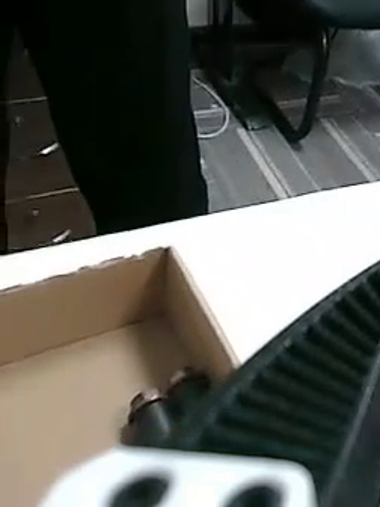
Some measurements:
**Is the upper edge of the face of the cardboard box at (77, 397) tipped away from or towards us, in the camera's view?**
Away

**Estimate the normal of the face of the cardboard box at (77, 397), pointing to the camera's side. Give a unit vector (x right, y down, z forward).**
(-0.05, -0.74, -0.67)

